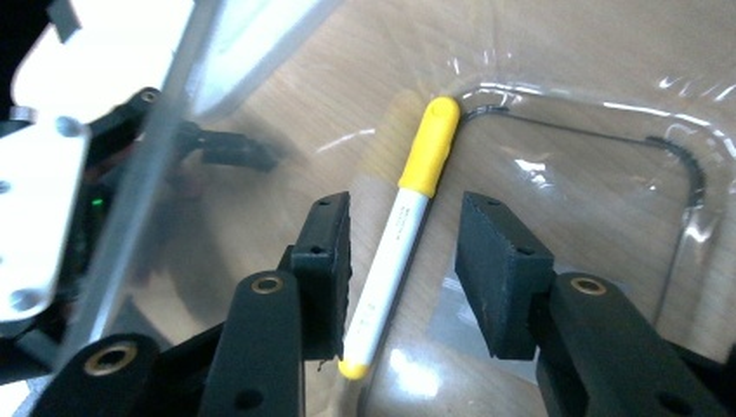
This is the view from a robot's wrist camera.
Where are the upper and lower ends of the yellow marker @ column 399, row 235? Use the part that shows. column 449, row 97 and column 347, row 377
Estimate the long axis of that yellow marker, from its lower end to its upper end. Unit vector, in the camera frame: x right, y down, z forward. (0.35, -0.94, 0.04)
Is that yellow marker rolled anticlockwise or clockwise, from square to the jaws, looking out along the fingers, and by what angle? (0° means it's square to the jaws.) 21° clockwise.
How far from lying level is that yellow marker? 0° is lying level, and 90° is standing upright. 1°.
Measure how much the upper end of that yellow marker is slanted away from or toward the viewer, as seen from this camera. 0°.
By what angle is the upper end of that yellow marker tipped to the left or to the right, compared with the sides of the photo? 20° right.
